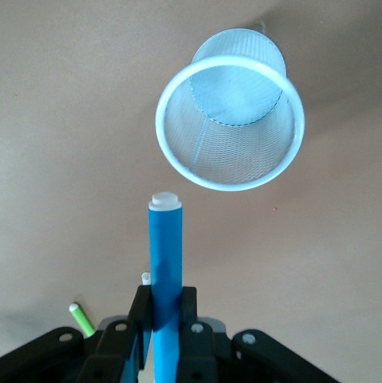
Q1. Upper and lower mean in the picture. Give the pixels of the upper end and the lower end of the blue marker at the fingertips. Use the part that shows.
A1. (167, 192) and (165, 382)

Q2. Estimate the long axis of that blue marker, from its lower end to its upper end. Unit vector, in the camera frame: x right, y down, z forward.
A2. (0.03, -0.98, -0.20)

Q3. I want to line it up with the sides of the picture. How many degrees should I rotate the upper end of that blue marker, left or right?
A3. turn it left by 1 degree

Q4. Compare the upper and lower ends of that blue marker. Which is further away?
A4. the lower end

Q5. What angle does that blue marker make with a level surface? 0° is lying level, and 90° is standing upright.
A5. 27 degrees

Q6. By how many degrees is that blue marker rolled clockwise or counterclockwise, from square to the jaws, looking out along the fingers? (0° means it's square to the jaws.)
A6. clockwise by 2 degrees

